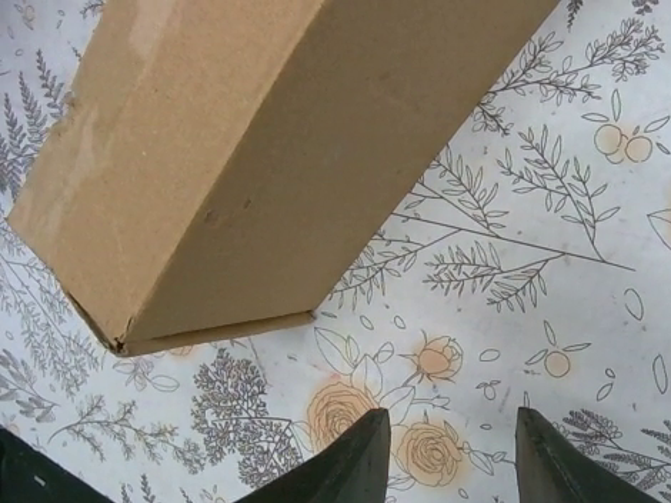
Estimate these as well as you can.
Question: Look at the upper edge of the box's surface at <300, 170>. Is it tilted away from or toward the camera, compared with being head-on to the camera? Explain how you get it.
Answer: Normal (right, down, forward): [0.61, 0.67, -0.42]
Result: toward the camera

